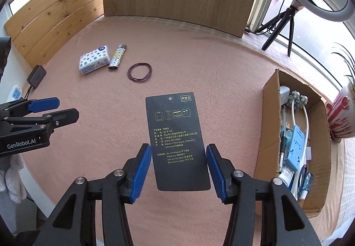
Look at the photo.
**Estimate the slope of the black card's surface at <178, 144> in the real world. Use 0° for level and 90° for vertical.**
12°

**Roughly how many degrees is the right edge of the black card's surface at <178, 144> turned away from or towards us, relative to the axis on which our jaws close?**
1° away

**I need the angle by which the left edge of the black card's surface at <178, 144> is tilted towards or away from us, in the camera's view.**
1° towards

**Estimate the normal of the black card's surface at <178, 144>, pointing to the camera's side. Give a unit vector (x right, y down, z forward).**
(0.01, -0.17, -0.99)

